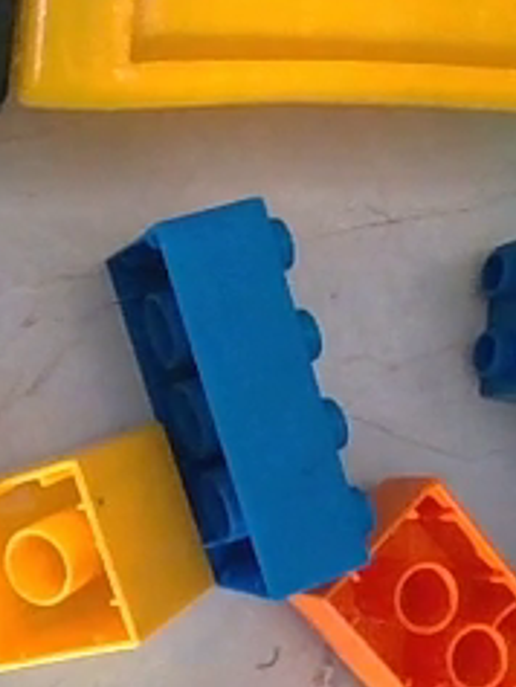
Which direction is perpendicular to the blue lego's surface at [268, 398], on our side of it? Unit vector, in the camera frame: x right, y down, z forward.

[0.36, -0.11, -0.93]

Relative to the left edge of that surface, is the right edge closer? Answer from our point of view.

no

